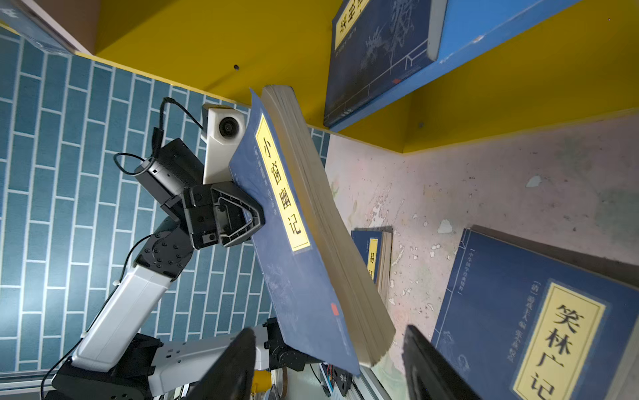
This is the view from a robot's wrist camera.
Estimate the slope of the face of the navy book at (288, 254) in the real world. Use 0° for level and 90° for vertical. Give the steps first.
Normal (right, down, forward): (-0.79, 0.20, -0.58)
Up: (-0.94, -0.18, -0.28)
Result: 29 degrees
